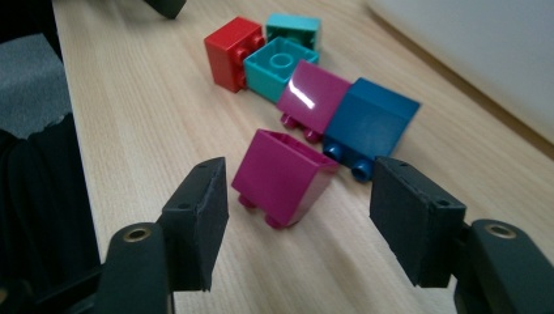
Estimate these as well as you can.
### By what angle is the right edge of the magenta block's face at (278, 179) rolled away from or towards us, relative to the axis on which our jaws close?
28° towards

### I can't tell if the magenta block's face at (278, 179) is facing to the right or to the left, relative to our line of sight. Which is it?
Left

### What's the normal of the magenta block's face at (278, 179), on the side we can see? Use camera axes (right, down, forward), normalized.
[-0.46, -0.02, -0.89]

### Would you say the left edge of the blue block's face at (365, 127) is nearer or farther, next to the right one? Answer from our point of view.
Farther

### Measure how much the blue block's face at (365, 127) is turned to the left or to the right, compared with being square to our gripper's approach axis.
28° left

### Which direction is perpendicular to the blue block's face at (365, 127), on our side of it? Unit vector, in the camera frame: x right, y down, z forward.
[-0.45, 0.10, -0.89]

